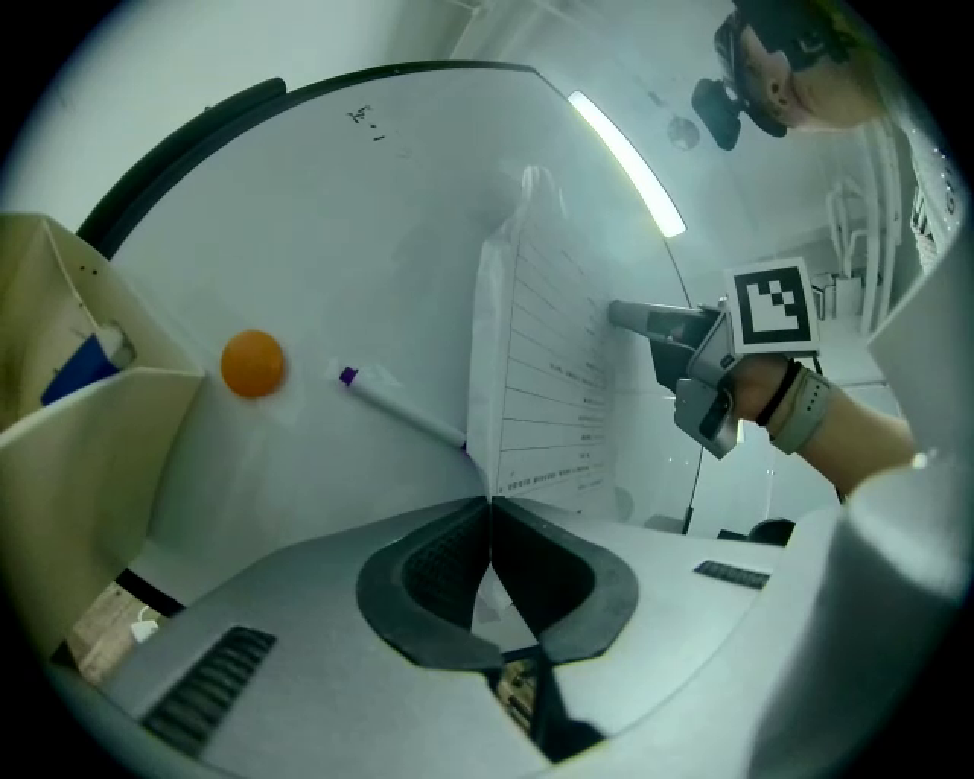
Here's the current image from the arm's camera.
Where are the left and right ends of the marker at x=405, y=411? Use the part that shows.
x=340, y=374 and x=468, y=444
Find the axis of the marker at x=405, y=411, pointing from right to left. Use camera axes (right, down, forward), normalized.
(-0.75, -0.50, -0.43)
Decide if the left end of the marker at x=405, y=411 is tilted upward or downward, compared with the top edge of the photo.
upward
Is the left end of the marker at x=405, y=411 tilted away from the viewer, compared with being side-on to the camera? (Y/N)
N
